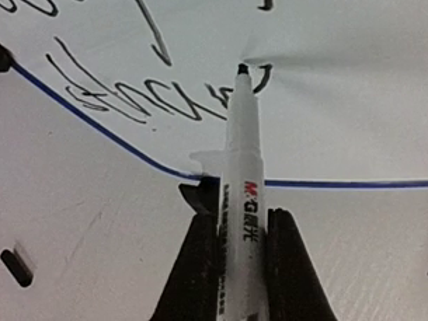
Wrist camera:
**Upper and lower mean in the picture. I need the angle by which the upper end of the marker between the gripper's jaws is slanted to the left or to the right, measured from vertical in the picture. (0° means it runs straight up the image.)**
0°

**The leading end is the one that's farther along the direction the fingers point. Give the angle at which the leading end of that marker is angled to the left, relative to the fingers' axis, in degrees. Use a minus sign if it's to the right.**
0

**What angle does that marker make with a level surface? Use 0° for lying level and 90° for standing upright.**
27°

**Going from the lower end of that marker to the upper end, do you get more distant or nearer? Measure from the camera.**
more distant

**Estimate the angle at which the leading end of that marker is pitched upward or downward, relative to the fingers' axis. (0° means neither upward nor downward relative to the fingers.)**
1° downward

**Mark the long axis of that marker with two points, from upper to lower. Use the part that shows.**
(243, 65) and (242, 320)

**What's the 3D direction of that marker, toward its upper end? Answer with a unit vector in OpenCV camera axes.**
(0.05, -0.71, 0.70)

